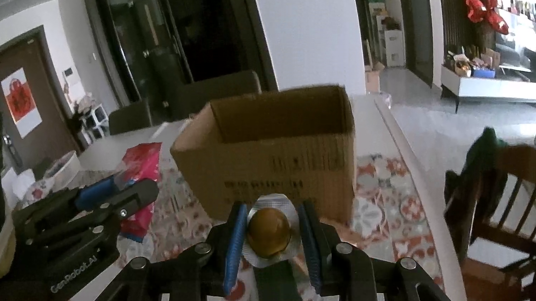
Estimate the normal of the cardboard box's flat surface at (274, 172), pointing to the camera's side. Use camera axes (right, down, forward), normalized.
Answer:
[-0.21, 0.61, -0.76]
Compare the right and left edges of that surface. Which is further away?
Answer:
Left
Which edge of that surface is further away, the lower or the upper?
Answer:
Lower
